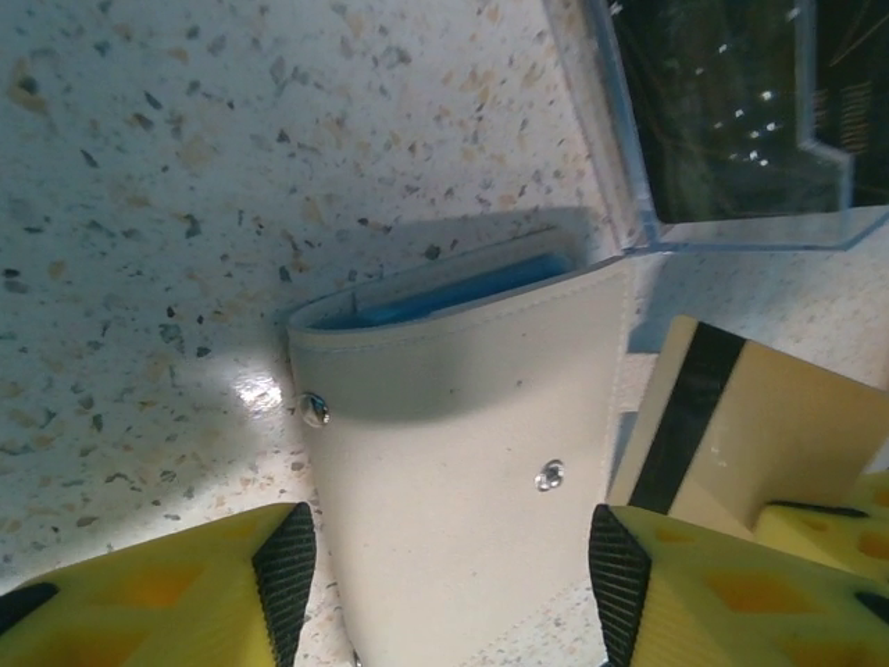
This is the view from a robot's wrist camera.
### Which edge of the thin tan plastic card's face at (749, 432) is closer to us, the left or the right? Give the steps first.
Normal (right, down, forward): [-0.66, 0.35, -0.67]
Result: The right edge.

